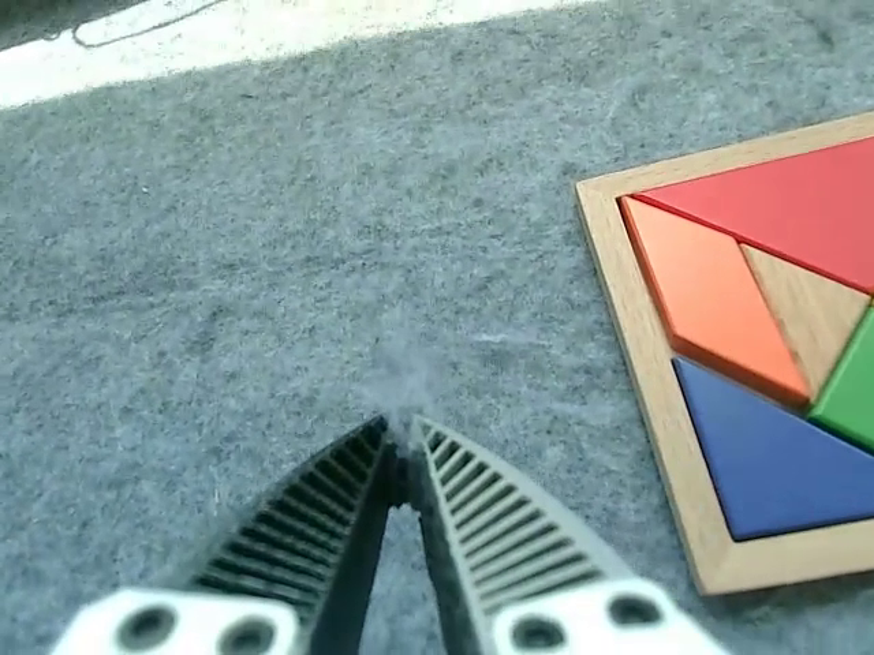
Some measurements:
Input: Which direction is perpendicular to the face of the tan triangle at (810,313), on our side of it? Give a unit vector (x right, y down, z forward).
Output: [-0.19, -0.42, -0.88]
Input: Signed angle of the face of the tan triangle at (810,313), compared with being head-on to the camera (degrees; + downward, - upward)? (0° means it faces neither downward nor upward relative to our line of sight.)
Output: -28
